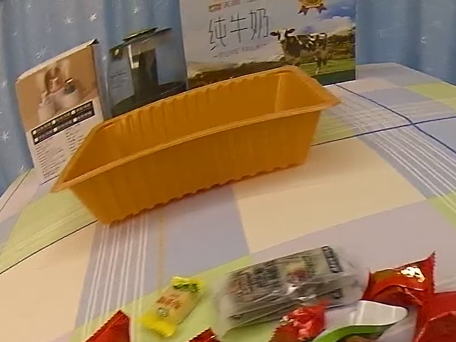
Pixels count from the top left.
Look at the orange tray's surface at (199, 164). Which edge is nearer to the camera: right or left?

Left.

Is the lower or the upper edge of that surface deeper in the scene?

Lower.

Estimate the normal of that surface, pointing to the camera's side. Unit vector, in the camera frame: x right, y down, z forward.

(0.15, 0.64, -0.75)

